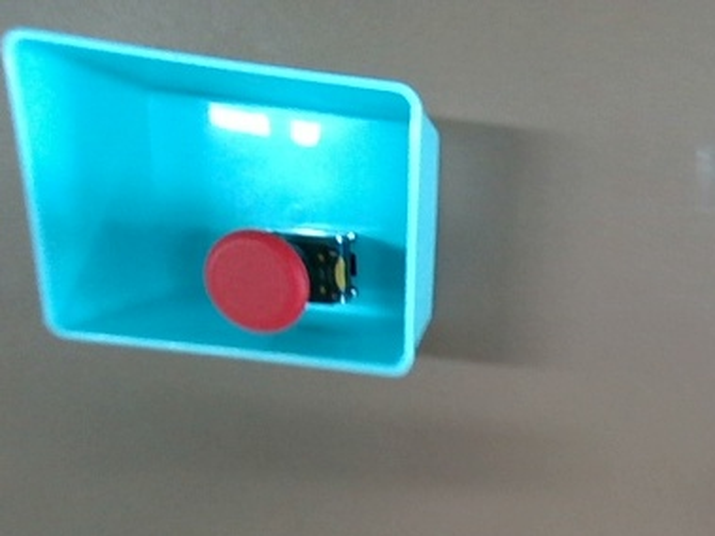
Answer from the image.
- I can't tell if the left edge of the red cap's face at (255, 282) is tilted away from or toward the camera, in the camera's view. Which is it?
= away
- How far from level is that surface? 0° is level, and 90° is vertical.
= 3 degrees
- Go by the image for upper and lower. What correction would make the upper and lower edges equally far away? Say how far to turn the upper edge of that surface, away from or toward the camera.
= turn it 6 degrees away from the camera
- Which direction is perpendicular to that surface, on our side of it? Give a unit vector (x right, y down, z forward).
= [-0.25, 0.07, -0.97]
